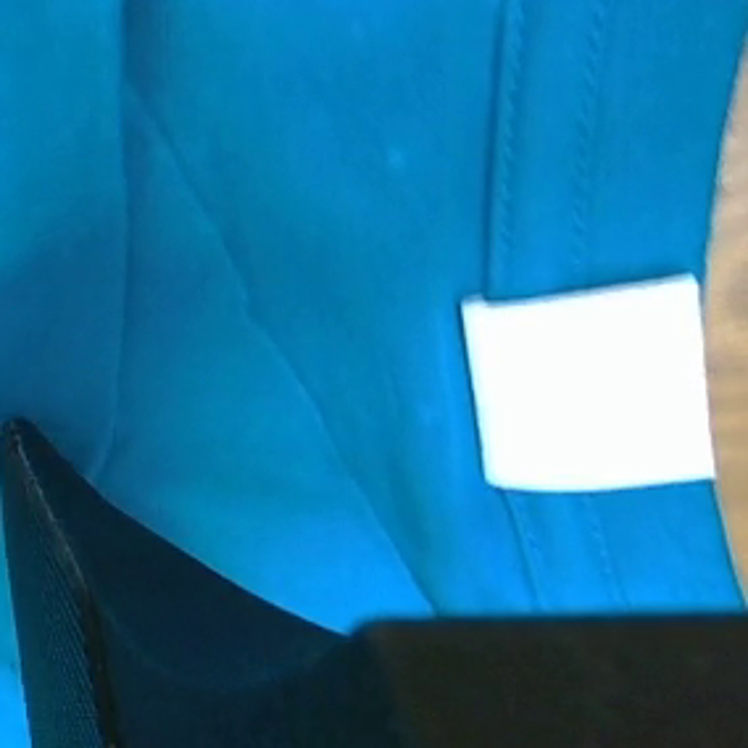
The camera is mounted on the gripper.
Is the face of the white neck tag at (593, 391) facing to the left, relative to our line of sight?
no

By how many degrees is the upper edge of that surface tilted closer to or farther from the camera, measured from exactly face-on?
27° closer

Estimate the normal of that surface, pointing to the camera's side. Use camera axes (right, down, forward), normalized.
(0.09, 0.43, -0.90)

